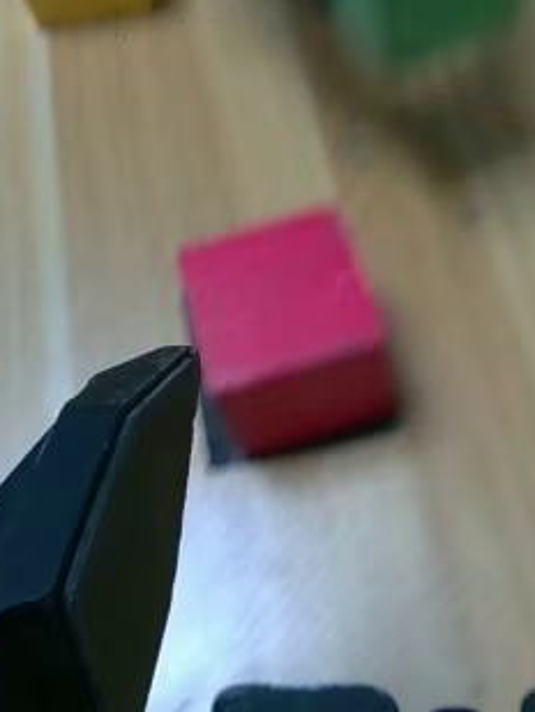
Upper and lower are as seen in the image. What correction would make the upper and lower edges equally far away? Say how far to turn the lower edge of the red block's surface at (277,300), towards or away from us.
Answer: turn it 28 deg away from us
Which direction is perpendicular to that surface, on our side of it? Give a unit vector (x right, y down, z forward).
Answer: (-0.11, -0.42, -0.90)
